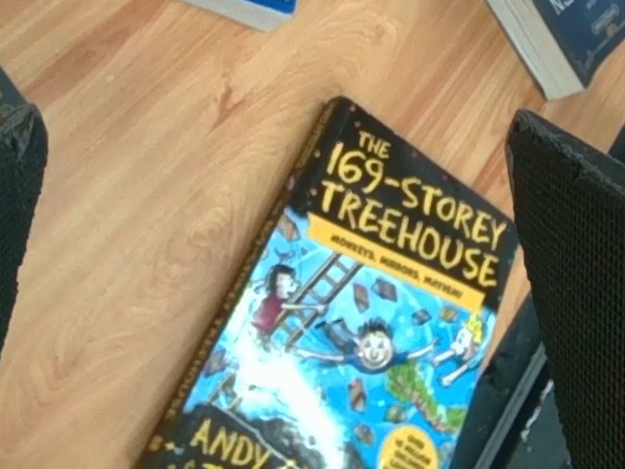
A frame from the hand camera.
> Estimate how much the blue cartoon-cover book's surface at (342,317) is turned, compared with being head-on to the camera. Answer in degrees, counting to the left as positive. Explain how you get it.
Normal (right, down, forward): (0.45, -0.12, -0.88)
Result: -29
